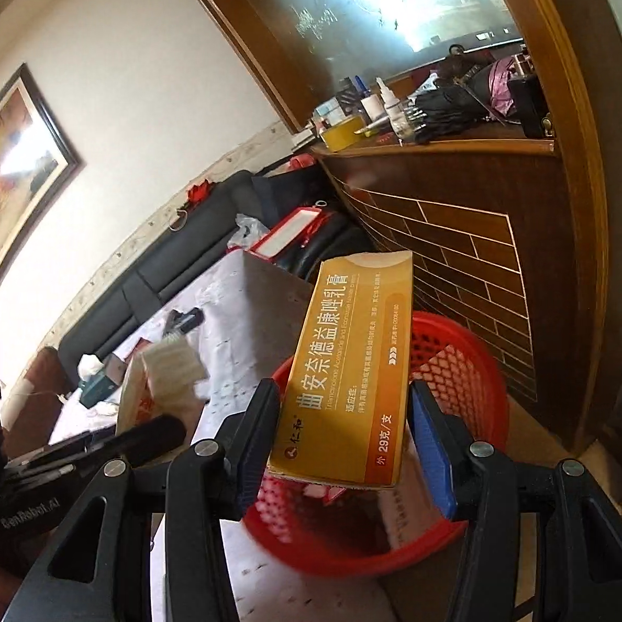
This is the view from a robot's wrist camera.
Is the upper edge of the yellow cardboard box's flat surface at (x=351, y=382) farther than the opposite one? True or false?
true
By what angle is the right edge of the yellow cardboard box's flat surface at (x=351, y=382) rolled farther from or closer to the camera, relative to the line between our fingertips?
7 deg closer to the camera
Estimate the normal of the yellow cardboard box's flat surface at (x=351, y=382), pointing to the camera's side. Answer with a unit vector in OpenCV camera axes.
(-0.20, -0.58, -0.79)
